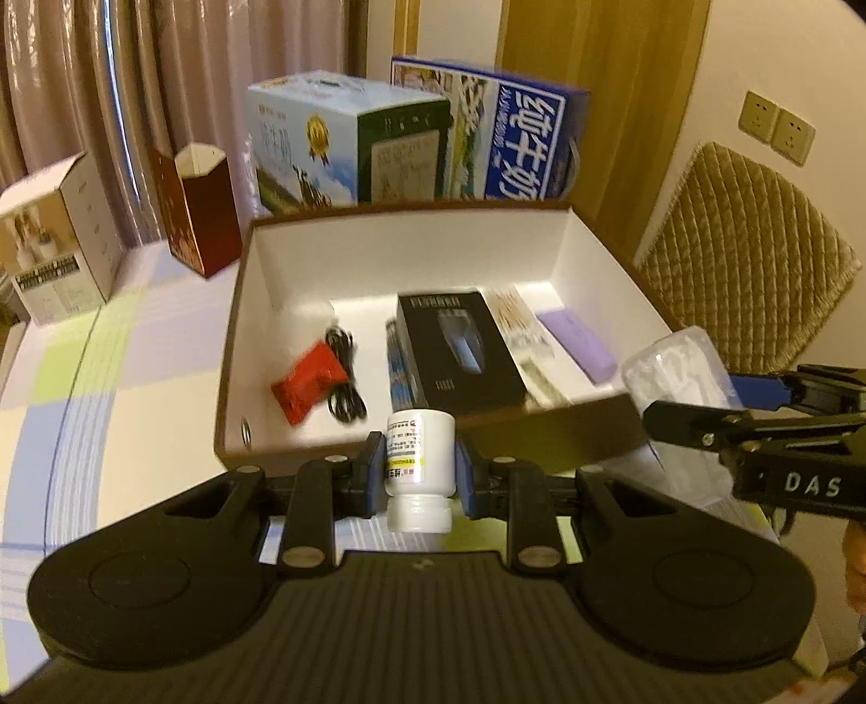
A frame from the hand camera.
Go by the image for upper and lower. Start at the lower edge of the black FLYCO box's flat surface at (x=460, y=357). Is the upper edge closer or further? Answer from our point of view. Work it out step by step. Normal (right, down, forward): (0.13, -0.69, -0.71)
Result: Further
